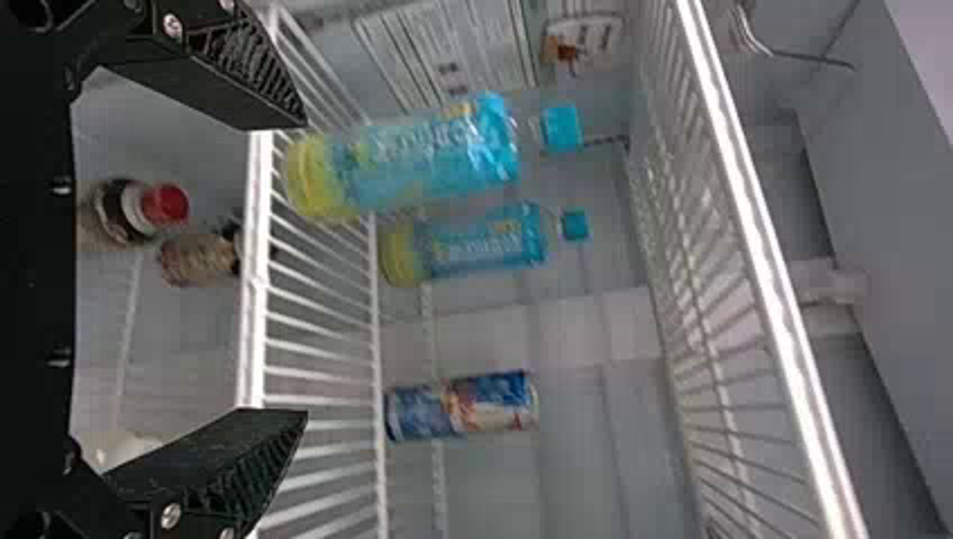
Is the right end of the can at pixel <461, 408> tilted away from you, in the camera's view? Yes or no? no
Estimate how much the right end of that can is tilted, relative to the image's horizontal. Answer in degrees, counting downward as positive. -9
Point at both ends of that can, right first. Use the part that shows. <536, 396> and <385, 420>
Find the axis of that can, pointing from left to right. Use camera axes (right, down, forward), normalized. (0.96, -0.20, -0.20)
